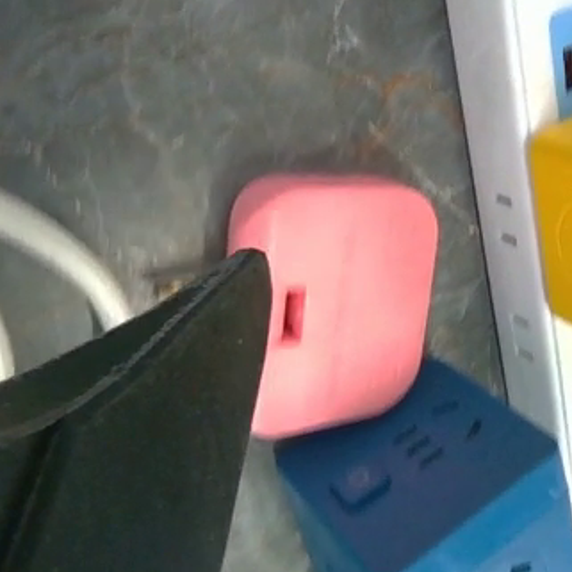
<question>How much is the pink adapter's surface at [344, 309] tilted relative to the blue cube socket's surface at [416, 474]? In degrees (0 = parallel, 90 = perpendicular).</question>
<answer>88 deg</answer>
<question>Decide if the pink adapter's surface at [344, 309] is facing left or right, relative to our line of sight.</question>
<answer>right</answer>
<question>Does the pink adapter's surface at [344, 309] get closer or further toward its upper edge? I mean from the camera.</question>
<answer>closer</answer>
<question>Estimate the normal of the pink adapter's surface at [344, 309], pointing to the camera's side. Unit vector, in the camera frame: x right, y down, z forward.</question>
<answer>x=0.41, y=0.33, z=-0.85</answer>
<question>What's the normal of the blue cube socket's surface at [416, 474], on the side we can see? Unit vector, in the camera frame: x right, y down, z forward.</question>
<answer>x=-0.26, y=-0.83, z=-0.49</answer>
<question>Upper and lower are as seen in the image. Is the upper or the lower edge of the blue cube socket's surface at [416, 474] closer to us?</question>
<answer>the lower edge</answer>
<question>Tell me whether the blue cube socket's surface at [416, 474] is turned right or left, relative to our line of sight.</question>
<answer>left</answer>
